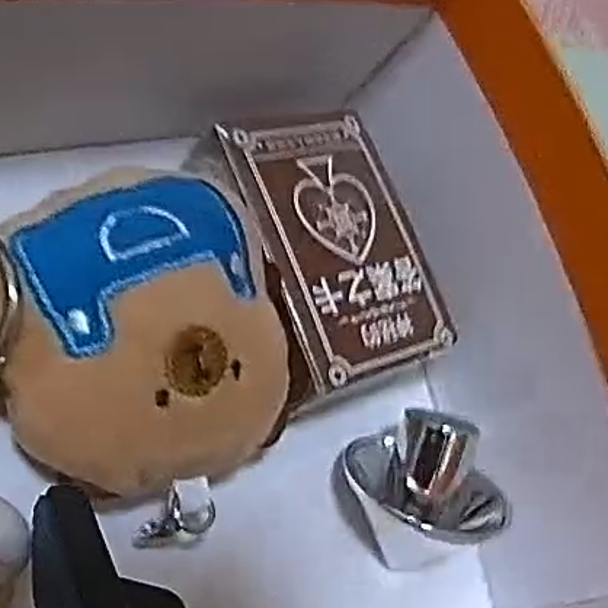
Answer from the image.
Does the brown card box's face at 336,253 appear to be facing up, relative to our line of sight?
yes
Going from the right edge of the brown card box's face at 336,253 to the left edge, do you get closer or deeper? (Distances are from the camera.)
closer
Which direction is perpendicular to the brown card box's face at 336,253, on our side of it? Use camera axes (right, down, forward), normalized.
[0.59, -0.38, -0.71]
